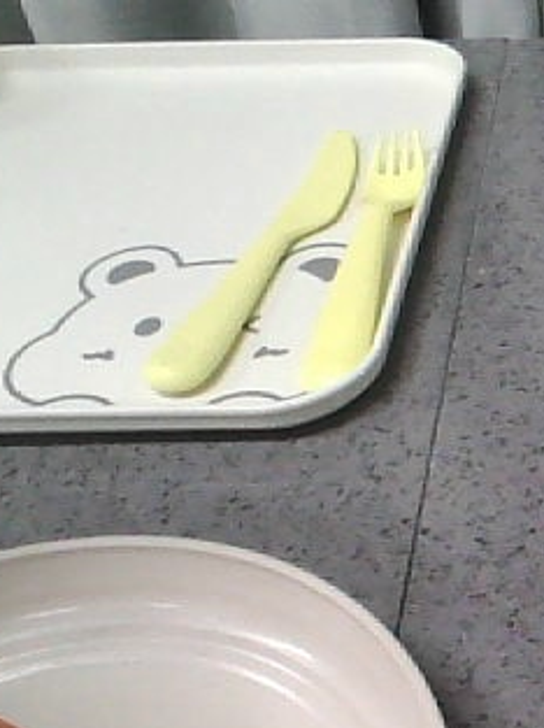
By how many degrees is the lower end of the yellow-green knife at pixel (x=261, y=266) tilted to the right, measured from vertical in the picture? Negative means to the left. -38
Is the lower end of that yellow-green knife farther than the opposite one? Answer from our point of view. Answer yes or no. No.
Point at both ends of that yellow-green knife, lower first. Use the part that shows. (x=160, y=392) and (x=359, y=141)
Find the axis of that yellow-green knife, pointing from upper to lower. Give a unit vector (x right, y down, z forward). (-0.40, 0.60, -0.69)
